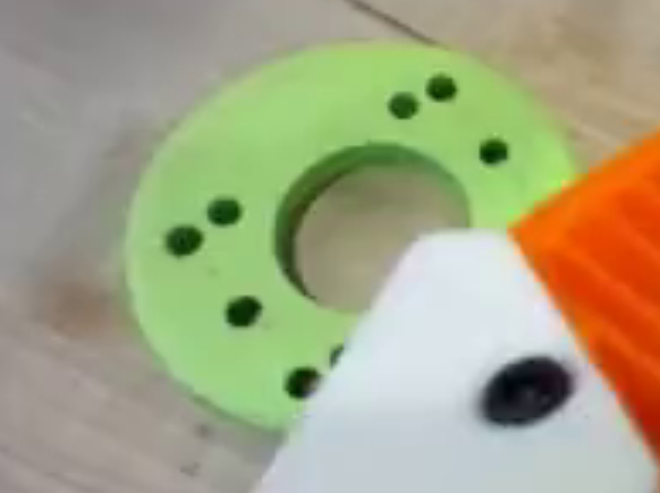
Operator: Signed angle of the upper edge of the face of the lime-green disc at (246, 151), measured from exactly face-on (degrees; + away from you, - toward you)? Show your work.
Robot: Normal (right, down, forward): x=-0.08, y=-0.20, z=-0.98
Result: 15
